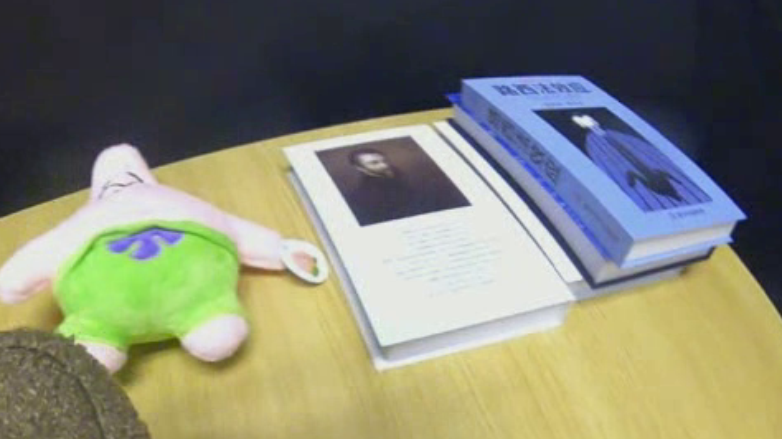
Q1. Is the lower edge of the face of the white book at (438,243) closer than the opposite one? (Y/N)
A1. Y

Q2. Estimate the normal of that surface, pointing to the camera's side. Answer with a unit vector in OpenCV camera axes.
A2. (0.01, -0.74, -0.68)

